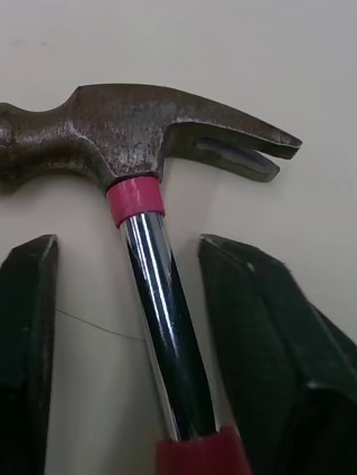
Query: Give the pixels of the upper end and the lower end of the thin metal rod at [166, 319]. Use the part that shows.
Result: [142, 213] and [194, 438]
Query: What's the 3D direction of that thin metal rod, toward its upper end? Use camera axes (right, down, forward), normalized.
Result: (-0.24, -0.94, 0.24)
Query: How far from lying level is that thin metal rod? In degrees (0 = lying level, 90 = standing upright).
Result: 4 deg
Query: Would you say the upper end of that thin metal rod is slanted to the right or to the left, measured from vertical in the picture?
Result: to the left
